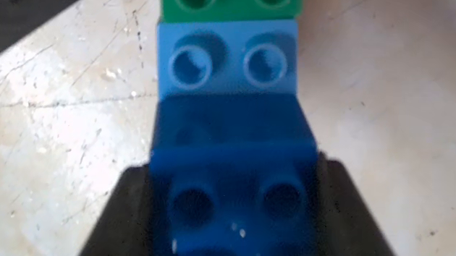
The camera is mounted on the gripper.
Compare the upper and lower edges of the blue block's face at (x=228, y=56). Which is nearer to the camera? upper
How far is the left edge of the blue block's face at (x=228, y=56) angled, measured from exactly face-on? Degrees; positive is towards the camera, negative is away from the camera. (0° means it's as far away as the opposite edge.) 1
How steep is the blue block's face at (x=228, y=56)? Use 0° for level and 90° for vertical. 3°
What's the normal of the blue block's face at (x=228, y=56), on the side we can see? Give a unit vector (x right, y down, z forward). x=0.02, y=0.37, z=-0.93
